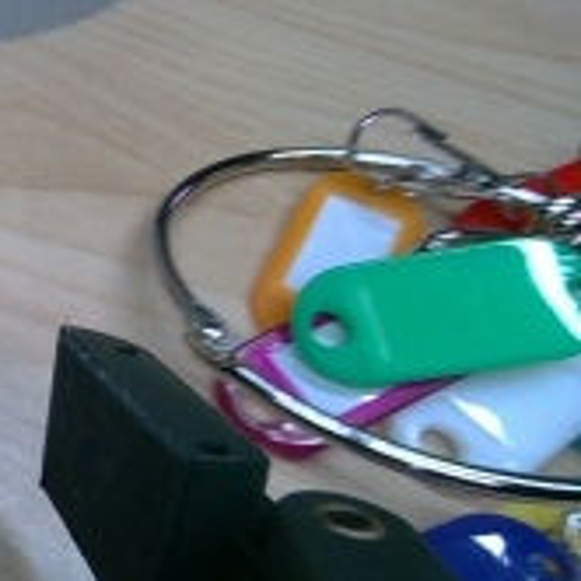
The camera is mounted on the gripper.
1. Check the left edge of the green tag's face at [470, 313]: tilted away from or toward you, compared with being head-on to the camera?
Toward me.
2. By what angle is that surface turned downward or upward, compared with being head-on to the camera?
19 deg upward.
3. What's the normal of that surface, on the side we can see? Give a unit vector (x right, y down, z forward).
[0.36, -0.31, -0.88]
